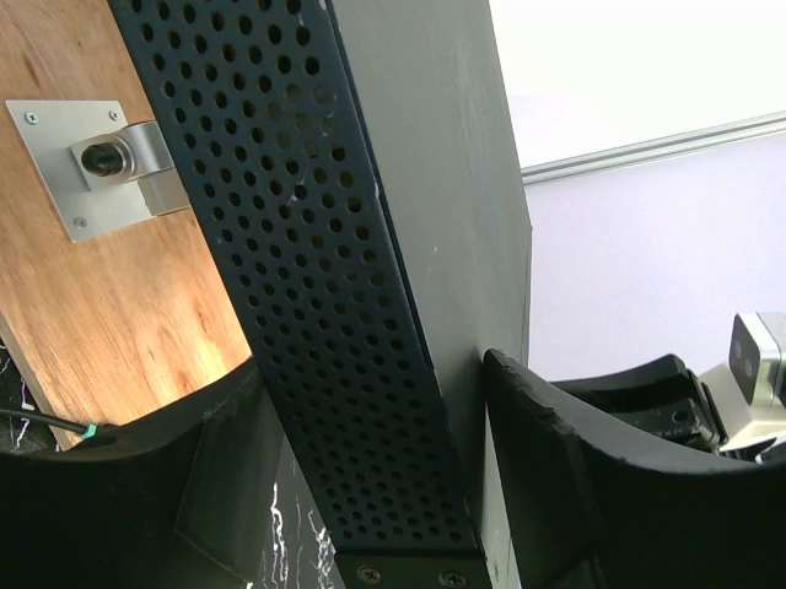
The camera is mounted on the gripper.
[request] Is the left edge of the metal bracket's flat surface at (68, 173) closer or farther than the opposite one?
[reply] closer
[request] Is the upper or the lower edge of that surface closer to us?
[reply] lower
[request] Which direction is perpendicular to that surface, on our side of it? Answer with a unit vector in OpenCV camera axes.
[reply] x=0.94, y=-0.16, z=-0.30
